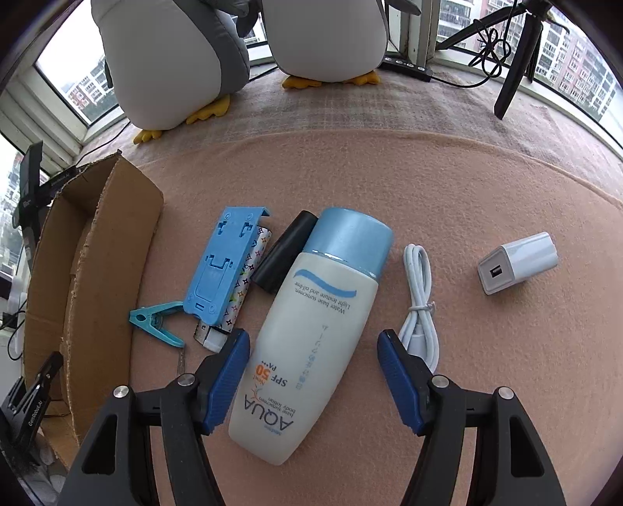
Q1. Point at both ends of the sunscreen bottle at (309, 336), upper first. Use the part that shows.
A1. (363, 213) and (250, 455)

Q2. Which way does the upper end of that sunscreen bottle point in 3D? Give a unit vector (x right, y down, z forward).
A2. x=0.42, y=-0.88, z=0.23

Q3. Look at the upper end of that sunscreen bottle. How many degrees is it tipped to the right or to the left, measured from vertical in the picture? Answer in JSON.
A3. {"direction": "right", "degrees": 25}

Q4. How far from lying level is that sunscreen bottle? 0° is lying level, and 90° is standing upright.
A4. 2 degrees.

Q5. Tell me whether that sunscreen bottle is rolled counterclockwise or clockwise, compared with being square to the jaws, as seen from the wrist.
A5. CW.

